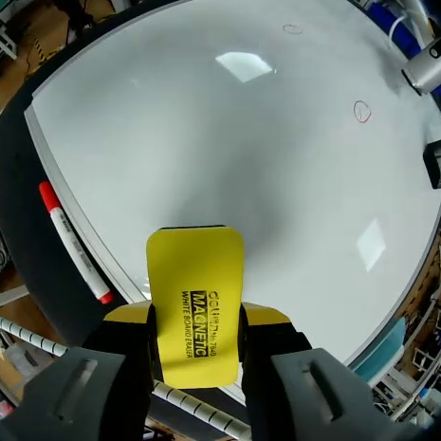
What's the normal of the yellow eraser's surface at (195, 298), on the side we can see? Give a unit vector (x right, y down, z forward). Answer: (0.11, -0.07, -0.99)
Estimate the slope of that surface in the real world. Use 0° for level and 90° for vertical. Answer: 4°
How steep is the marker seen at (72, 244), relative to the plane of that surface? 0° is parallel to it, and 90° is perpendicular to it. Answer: 2°
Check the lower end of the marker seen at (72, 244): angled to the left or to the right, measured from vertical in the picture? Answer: right
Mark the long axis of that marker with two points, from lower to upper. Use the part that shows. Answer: (109, 302) and (43, 181)
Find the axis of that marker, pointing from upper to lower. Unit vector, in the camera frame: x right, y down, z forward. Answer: (0.58, 0.81, 0.05)
